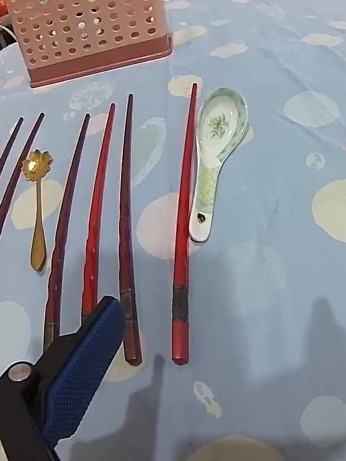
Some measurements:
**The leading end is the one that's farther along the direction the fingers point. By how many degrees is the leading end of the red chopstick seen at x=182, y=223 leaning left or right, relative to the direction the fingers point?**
left by 7 degrees

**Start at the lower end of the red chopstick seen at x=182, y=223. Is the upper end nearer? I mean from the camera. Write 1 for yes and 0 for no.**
0

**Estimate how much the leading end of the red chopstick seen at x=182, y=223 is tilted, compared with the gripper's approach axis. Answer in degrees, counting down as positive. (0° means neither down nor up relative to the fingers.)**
-36

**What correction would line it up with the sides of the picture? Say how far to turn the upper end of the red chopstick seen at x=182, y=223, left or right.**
turn it left by 3 degrees

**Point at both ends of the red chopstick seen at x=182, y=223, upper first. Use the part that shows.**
x=194, y=83 and x=180, y=364

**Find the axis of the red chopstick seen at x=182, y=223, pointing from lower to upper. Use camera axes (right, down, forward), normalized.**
[0.06, -0.81, 0.58]

